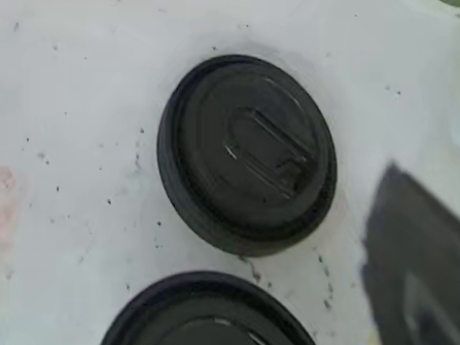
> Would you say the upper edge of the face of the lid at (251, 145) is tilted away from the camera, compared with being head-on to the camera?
Yes
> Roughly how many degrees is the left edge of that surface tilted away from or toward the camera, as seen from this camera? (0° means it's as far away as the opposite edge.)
Toward the camera by 15°
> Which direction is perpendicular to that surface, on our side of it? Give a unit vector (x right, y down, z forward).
x=0.23, y=-0.23, z=-0.95
